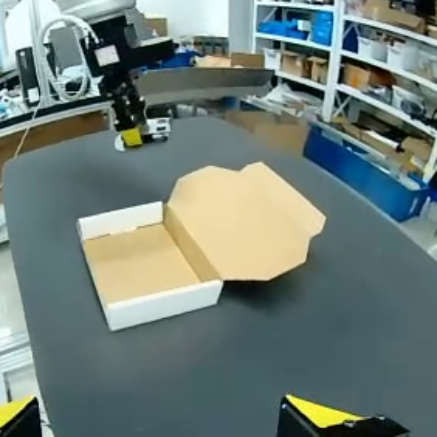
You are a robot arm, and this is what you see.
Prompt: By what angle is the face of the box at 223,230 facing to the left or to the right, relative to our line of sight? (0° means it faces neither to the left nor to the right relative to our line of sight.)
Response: left by 11 degrees

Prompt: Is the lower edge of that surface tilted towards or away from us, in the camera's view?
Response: towards

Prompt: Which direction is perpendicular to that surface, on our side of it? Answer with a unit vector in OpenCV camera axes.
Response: x=-0.15, y=-0.74, z=-0.66

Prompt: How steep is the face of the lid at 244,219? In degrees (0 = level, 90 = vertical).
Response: 15 degrees

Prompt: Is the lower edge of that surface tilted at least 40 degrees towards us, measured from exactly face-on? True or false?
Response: true

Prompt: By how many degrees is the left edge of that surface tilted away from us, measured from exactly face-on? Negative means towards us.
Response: 6

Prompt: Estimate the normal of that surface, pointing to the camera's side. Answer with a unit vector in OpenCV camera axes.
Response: x=-0.13, y=-0.74, z=-0.66

